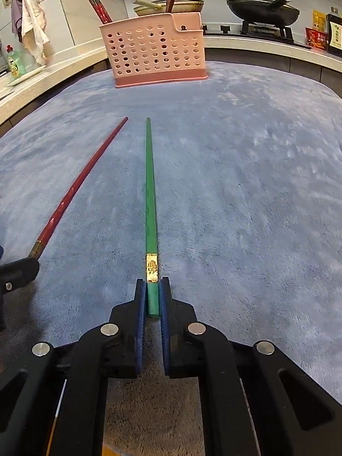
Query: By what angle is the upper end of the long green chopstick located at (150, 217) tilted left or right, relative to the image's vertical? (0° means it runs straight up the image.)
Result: Left by 2°
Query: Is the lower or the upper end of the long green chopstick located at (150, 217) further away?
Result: The upper end
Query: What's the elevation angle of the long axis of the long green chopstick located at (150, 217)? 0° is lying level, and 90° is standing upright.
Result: 2°
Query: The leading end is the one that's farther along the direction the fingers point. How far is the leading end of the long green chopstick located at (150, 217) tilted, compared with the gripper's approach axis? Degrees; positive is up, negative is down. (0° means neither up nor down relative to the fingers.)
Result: 38
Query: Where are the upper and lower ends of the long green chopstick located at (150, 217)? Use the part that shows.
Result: (148, 118) and (153, 317)
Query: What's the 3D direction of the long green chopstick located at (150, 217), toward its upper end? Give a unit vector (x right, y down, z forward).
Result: [-0.08, -0.79, 0.61]
